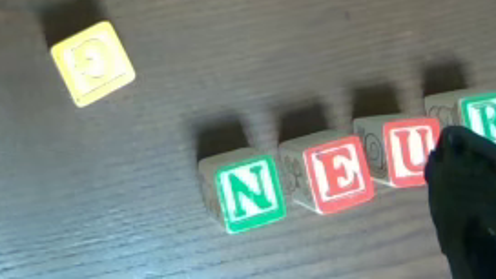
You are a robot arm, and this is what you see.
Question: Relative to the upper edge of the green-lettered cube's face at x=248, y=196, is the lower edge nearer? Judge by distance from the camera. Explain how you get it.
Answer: Normal (right, down, forward): [0.33, 0.07, -0.94]
Result: No.

